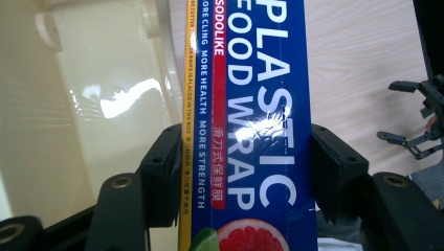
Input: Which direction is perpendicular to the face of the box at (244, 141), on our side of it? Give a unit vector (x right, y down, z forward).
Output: (0.09, -0.20, -0.97)
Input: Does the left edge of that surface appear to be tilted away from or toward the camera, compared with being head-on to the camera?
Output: toward the camera
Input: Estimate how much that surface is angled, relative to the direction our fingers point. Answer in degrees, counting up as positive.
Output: 29
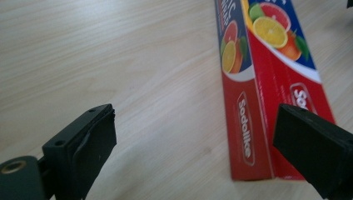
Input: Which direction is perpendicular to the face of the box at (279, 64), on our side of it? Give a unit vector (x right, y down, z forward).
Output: (0.11, -0.41, -0.91)
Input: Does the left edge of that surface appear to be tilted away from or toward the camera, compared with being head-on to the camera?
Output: toward the camera
